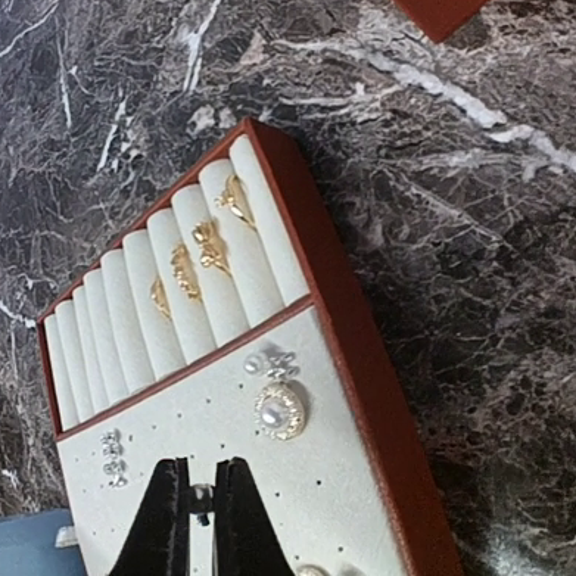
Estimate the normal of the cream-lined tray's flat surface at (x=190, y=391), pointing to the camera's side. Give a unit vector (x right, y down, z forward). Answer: x=-0.60, y=-0.08, z=-0.80
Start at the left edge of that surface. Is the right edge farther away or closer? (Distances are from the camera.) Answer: Closer
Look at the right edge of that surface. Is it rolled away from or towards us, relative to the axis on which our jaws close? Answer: Towards
